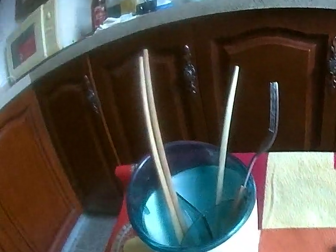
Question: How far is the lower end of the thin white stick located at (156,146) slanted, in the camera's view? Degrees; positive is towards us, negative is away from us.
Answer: 3

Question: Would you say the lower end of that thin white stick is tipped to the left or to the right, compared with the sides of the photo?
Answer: Right

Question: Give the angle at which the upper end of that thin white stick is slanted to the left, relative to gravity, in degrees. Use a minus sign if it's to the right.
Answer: -7

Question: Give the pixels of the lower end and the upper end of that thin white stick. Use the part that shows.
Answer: (184,240) and (142,50)

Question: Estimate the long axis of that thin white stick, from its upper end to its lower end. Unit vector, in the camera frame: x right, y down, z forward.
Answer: [0.24, 0.97, -0.10]

